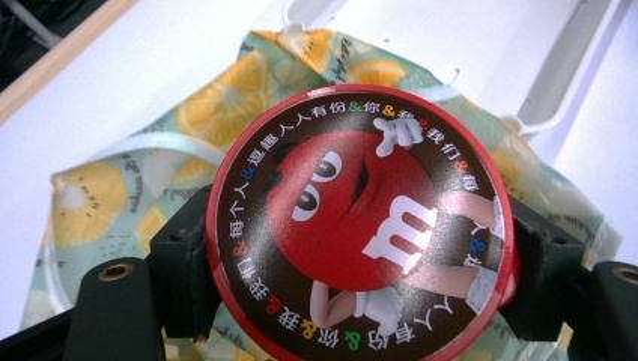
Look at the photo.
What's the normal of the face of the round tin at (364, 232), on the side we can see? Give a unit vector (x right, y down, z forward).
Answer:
x=-0.06, y=-0.28, z=-0.96
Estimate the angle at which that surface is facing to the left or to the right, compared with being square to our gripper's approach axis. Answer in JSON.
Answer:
{"direction": "left", "degrees": 4}
